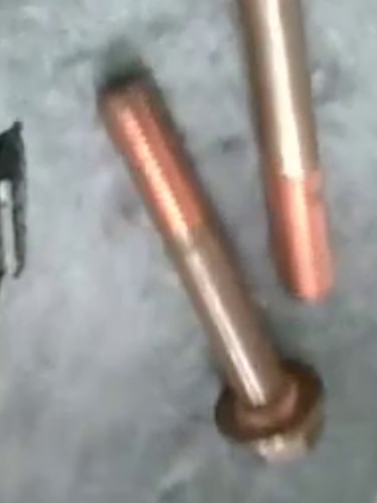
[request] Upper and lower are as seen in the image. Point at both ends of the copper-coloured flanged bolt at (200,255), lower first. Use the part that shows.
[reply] (295,457) and (118,79)
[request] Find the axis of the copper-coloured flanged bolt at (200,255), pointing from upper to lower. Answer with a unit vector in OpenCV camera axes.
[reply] x=0.36, y=0.77, z=0.52
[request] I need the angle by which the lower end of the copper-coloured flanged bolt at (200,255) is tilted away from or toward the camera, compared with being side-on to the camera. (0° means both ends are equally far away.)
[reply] Away by 34°
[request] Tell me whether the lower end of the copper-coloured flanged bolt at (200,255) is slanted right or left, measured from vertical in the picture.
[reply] Right
